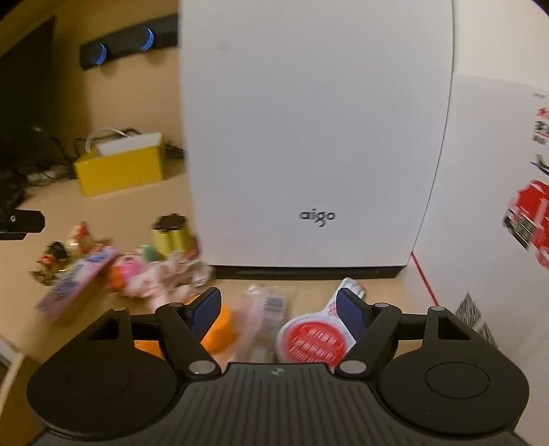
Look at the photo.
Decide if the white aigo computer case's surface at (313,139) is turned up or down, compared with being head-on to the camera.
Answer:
Down.
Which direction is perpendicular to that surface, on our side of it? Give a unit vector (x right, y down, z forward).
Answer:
[-0.02, 0.52, -0.86]
